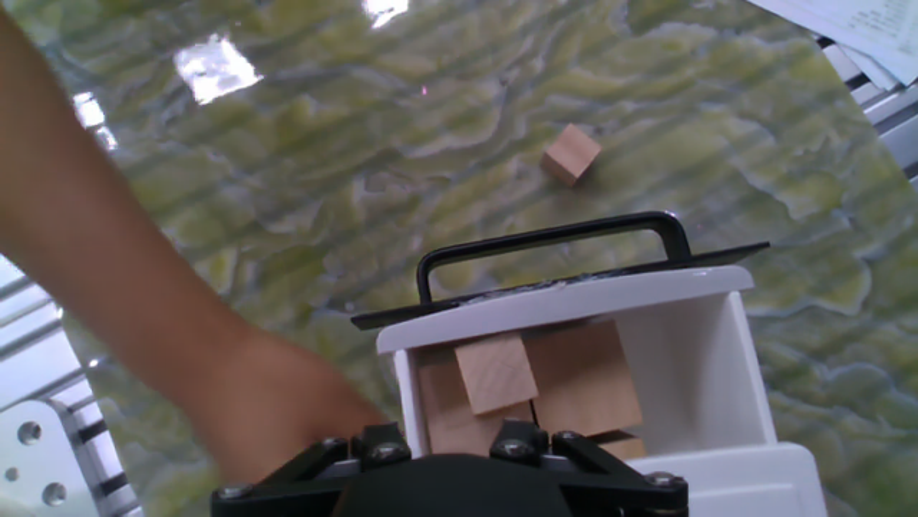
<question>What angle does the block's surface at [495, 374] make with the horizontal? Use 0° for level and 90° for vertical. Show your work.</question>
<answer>Normal (right, down, forward): x=-0.02, y=-0.16, z=-0.99
Up: x=0.00, y=-0.16, z=-0.99
Result: 2°</answer>
